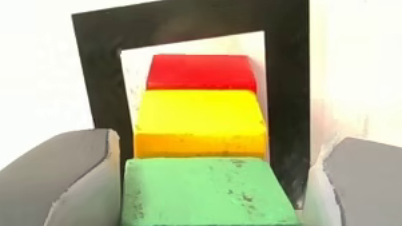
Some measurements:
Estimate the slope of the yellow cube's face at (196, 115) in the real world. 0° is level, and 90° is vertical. 90 degrees
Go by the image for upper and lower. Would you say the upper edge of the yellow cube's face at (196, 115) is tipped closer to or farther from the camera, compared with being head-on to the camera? Farther
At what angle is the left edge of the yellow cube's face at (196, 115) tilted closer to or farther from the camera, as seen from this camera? Closer by 1 degree
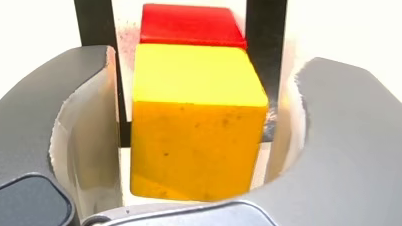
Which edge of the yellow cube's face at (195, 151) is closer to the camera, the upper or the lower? Upper
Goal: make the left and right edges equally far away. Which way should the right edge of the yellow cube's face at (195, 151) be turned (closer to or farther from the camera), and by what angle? Turn it closer to the camera by 5 degrees
